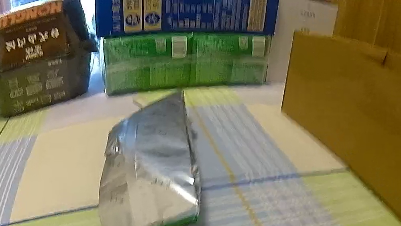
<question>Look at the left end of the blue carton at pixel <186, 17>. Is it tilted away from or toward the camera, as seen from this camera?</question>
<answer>toward the camera</answer>
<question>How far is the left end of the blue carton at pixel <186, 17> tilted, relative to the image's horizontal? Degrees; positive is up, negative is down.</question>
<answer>-1</answer>
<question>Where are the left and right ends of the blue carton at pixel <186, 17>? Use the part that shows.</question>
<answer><96, 25> and <276, 23></answer>
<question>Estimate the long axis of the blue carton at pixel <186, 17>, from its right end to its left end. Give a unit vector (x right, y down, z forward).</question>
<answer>(-0.96, 0.08, -0.27)</answer>
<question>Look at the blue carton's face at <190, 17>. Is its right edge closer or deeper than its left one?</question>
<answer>deeper</answer>
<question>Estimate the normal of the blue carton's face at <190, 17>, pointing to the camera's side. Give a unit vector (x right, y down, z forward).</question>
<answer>(0.28, 0.39, -0.88)</answer>
